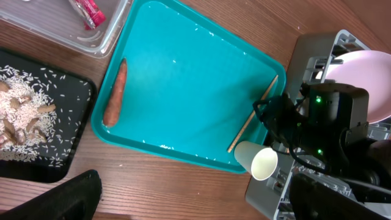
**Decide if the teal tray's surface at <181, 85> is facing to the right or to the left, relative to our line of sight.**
right

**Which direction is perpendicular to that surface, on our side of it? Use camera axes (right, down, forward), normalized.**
x=0.40, y=0.17, z=-0.90

